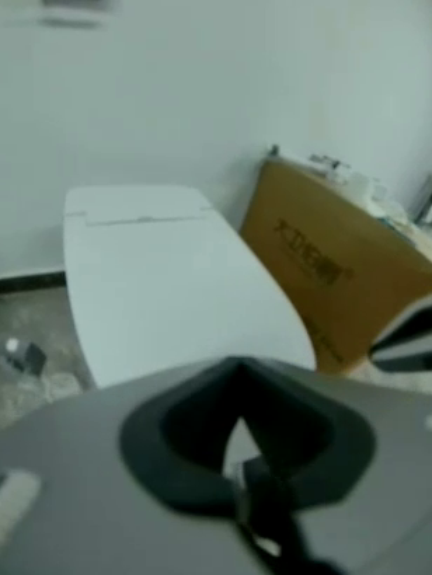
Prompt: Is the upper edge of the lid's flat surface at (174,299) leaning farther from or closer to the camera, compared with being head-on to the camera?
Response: Farther from the camera.

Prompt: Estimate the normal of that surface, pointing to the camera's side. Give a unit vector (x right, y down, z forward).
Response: x=0.25, y=-0.64, z=-0.73

